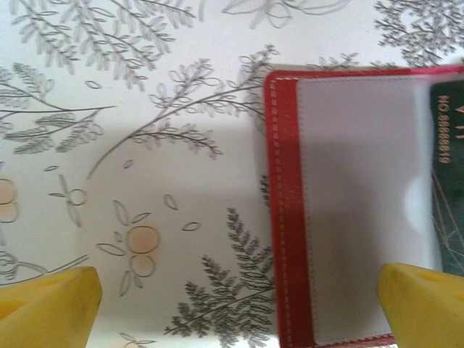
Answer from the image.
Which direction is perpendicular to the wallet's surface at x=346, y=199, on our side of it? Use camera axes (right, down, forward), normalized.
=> [0.06, 0.01, -1.00]
